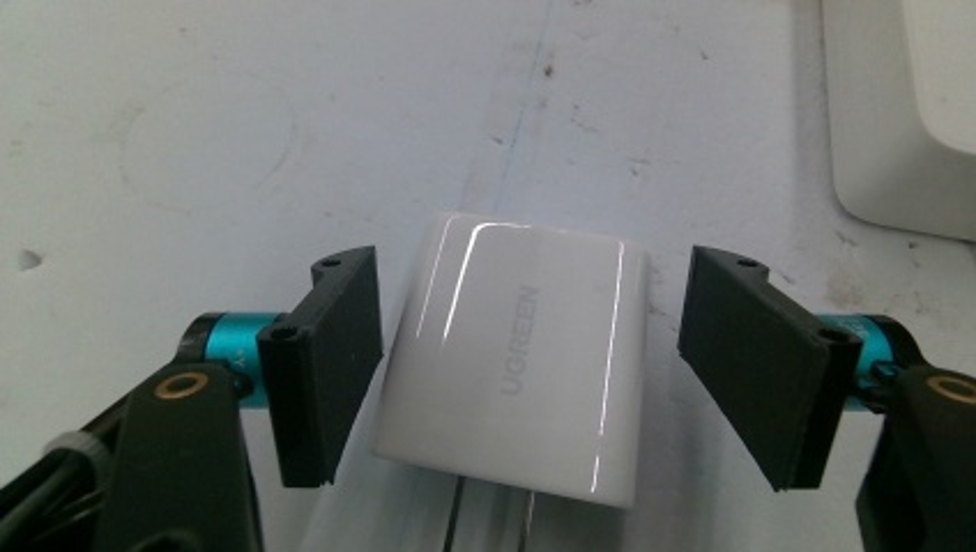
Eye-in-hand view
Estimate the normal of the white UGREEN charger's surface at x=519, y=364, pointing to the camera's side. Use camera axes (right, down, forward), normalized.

[-0.02, -0.39, -0.92]

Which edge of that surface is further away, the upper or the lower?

upper

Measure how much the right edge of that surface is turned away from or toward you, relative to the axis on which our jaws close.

1 degree toward

